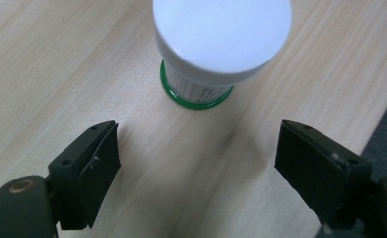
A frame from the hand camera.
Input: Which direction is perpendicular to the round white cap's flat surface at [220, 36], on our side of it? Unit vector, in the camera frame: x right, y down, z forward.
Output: x=0.13, y=-0.11, z=-0.99
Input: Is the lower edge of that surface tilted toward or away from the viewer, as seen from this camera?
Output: toward the viewer
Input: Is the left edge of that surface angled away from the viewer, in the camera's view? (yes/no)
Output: no
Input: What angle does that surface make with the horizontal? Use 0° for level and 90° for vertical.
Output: 1°
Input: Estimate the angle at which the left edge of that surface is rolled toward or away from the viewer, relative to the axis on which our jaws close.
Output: 3° toward the viewer
